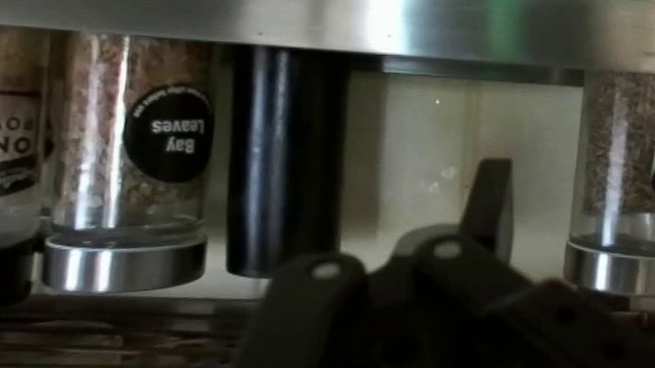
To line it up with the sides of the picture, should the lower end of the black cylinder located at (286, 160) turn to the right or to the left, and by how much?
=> Turn it 3 degrees right.
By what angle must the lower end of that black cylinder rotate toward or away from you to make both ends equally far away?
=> Turn it 6 degrees toward me.
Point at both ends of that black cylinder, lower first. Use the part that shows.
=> (280, 276) and (292, 48)
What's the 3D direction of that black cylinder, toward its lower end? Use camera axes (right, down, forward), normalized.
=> [-0.03, 0.99, 0.13]
